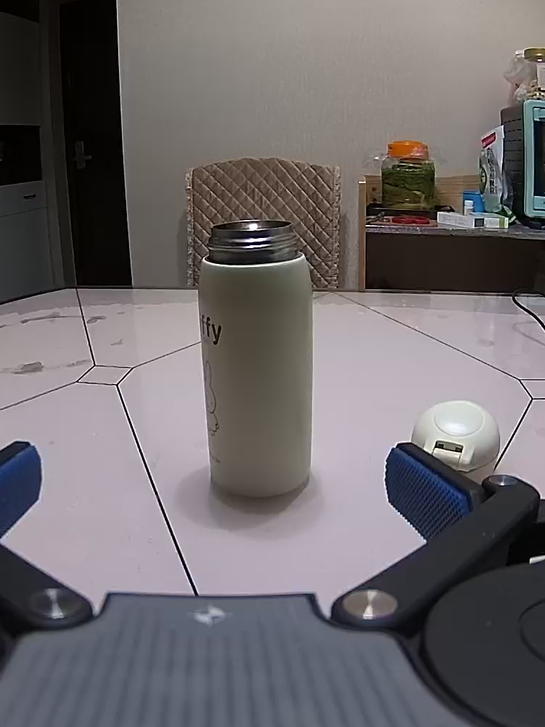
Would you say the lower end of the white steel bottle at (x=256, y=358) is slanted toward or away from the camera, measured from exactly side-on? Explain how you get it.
Ends: lower (x=260, y=496); upper (x=250, y=220)
Axis, upper to lower (right, down, forward): (0.03, 0.94, 0.35)
Result: away
